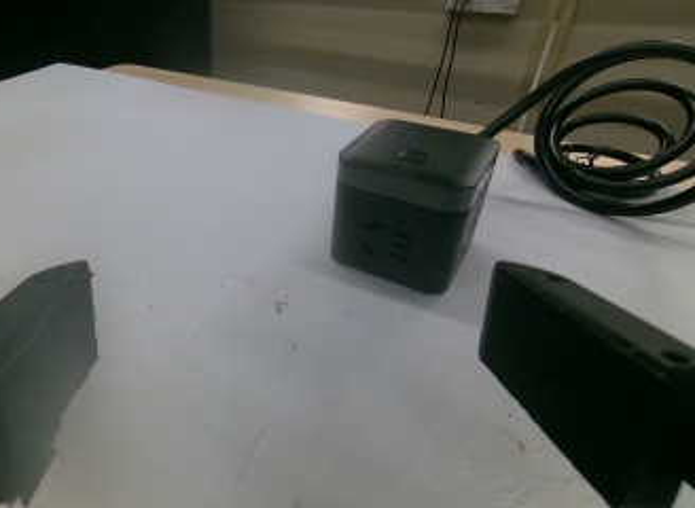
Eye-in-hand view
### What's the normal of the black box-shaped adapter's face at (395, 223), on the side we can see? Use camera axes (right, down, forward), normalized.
(-0.40, 0.51, -0.76)

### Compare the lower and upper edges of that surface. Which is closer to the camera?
the upper edge

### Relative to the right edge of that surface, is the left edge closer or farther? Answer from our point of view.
farther

